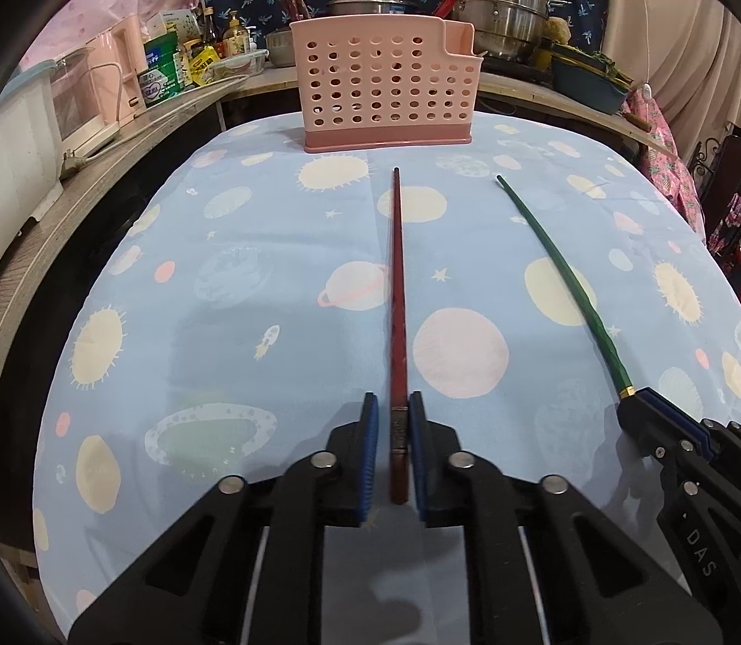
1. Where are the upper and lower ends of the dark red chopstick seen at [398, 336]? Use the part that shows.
[395, 167] and [400, 503]
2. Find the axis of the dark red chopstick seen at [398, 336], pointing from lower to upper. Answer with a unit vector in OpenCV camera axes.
(0.04, -0.83, 0.56)
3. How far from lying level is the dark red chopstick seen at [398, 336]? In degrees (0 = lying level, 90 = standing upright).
0 degrees.
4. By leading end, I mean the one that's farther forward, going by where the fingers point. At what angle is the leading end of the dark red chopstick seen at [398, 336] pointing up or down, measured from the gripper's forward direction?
Up by 40 degrees.
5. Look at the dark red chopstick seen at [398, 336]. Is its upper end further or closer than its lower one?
Further.
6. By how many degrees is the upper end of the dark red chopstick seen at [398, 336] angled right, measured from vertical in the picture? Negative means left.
-1
